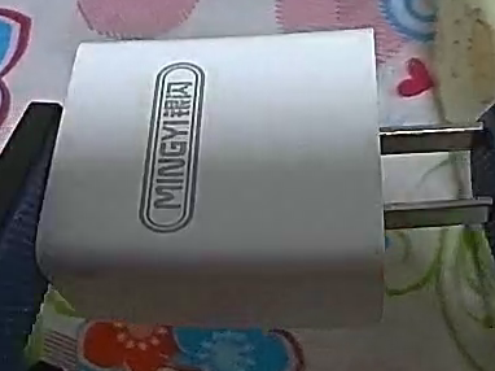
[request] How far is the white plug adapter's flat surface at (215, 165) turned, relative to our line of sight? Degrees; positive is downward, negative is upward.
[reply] -23
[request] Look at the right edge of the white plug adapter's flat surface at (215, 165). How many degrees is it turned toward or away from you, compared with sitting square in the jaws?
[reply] toward by 7 deg
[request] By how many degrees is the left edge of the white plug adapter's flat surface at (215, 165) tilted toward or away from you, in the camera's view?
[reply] away by 12 deg
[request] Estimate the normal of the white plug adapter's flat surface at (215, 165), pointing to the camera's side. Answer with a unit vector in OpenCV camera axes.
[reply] (-0.15, -0.36, -0.92)
